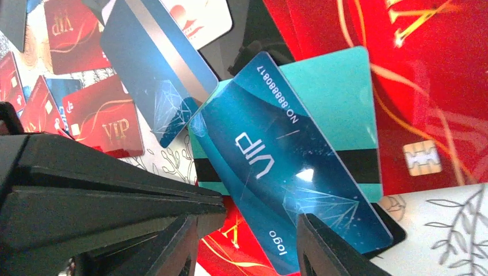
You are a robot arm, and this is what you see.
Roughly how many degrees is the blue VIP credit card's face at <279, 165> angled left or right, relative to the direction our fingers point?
28 degrees left
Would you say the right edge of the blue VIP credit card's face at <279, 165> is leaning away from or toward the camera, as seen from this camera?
toward
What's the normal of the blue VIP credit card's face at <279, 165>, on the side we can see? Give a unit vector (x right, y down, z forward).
[-0.49, 0.15, -0.86]
